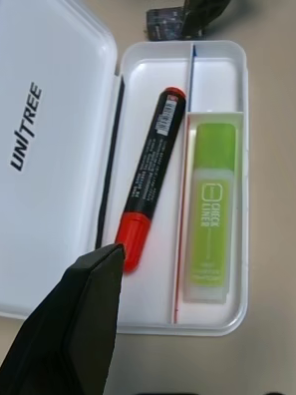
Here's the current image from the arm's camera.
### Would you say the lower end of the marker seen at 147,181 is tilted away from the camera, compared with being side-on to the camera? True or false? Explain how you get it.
Ends: lower 121,270; upper 174,87
Axis, upper to lower (right, down, forward): (-0.25, 0.88, -0.41)
Result: false

